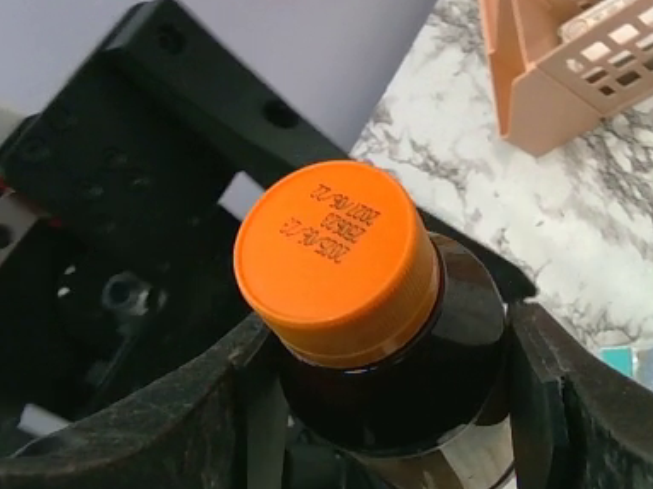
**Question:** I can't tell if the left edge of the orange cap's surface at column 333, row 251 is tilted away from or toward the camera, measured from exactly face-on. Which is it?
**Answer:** away from the camera

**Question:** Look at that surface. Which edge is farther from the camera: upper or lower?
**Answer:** the upper edge

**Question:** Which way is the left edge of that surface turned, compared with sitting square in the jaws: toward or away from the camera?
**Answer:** away from the camera

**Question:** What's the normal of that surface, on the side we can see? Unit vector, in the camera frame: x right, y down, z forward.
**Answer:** [-0.31, -0.50, -0.81]

